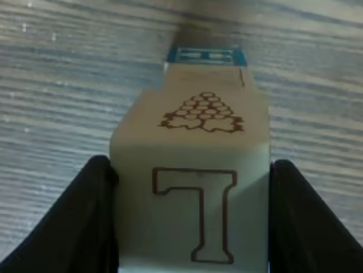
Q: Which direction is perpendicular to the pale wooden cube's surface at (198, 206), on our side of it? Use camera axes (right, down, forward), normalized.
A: (-0.12, 0.26, -0.96)
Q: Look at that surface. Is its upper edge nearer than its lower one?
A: yes
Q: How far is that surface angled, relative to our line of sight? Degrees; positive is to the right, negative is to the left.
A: -5
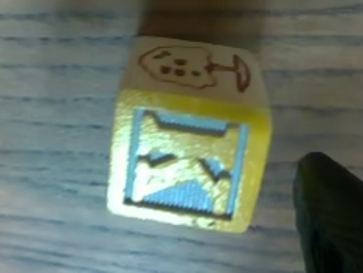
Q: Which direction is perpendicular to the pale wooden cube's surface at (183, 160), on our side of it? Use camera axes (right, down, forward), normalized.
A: (-0.04, 0.48, -0.88)
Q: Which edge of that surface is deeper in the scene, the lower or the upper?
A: lower
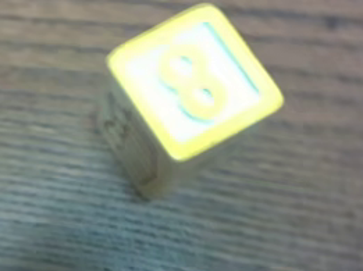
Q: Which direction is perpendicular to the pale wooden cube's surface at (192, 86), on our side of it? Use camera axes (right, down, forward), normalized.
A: (0.21, -0.38, -0.90)
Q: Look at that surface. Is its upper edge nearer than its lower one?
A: no
